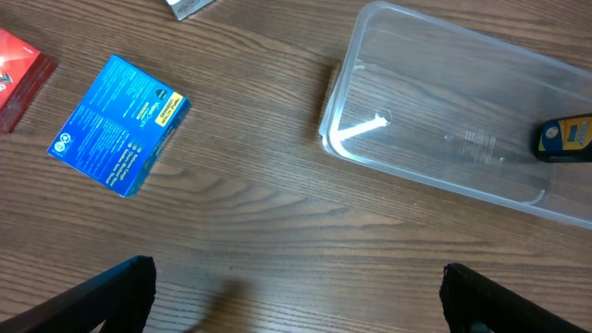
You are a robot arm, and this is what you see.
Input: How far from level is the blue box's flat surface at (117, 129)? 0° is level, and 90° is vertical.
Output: 1°
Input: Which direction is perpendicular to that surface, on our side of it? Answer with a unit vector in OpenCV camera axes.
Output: x=0.10, y=-0.01, z=-1.00
